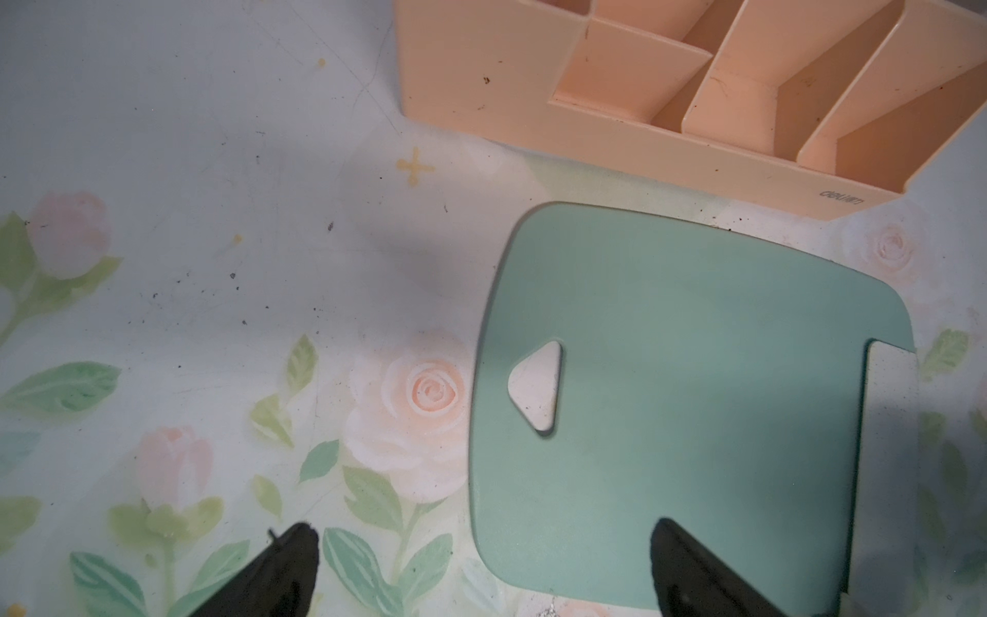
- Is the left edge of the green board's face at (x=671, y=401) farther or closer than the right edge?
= closer
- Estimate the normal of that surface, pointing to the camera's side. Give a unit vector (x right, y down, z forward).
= [0.17, -0.07, -0.98]
